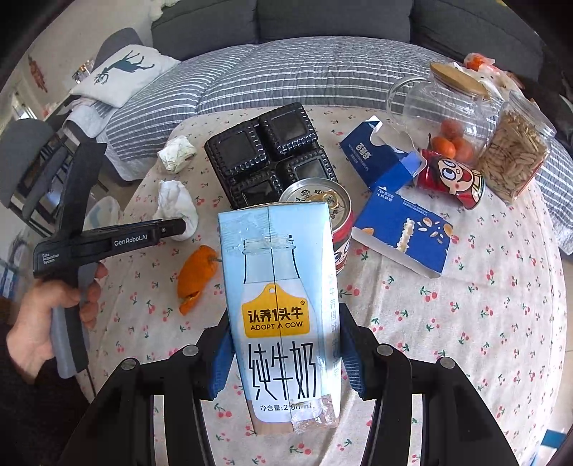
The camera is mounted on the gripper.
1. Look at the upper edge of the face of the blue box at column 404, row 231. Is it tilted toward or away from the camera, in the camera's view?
away from the camera
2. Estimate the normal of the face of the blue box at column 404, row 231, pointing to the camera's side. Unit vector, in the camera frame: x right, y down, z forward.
x=-0.15, y=-0.48, z=-0.86
